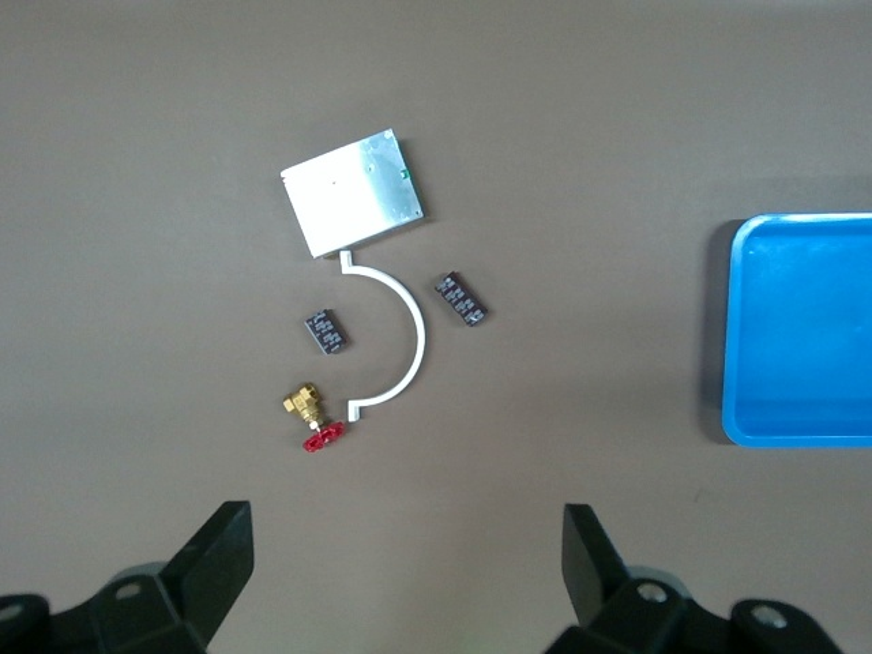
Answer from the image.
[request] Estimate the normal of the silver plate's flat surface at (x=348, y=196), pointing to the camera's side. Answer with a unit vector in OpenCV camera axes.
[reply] (-0.02, 0.12, -0.99)
